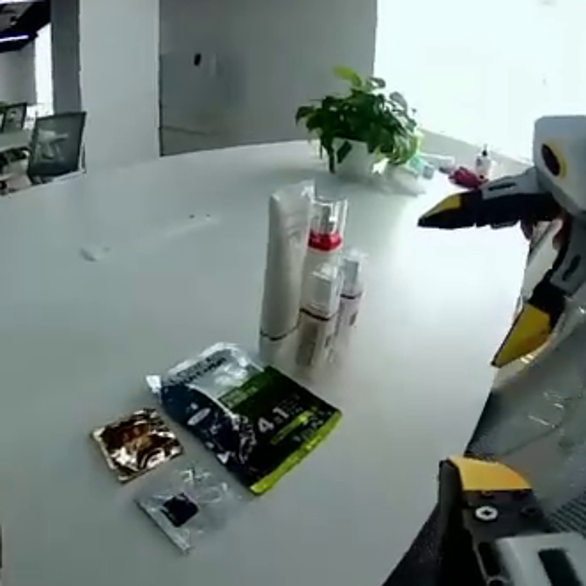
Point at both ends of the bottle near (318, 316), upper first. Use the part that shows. (326, 263) and (309, 368)
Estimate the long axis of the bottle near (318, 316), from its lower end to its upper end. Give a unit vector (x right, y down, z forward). (0.10, -0.89, -0.44)
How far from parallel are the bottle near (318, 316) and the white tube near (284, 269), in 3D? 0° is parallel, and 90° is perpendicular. 4 deg
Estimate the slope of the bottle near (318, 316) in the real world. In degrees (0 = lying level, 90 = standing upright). 85 deg
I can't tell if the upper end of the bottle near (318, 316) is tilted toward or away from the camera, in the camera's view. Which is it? toward
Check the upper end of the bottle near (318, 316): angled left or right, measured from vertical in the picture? right
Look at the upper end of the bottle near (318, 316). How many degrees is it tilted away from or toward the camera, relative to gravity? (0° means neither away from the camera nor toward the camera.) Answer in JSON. {"direction": "away", "degrees": 5}
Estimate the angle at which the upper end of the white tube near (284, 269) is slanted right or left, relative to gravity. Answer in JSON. {"direction": "none", "degrees": 0}
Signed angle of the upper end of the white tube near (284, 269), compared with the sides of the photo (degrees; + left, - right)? -6
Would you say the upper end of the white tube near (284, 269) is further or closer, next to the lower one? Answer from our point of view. closer
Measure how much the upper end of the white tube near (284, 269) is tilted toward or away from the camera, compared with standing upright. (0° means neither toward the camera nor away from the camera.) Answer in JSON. {"direction": "away", "degrees": 2}
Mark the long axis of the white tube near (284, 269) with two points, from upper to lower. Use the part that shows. (292, 179) and (272, 359)
